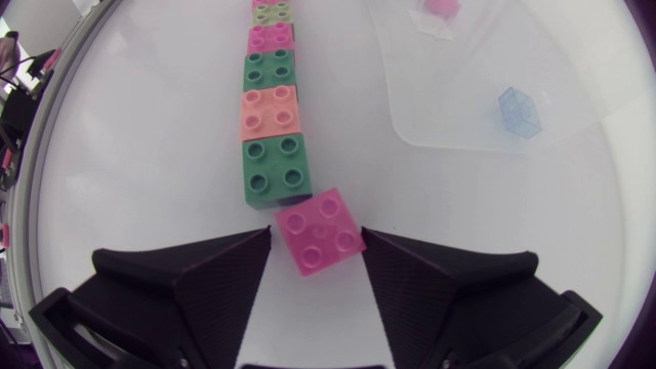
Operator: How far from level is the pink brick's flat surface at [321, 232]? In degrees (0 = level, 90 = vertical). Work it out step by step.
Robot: Normal (right, down, forward): x=0.04, y=-0.16, z=-0.99
Up: x=0.06, y=-0.27, z=-0.96
Result: 6°
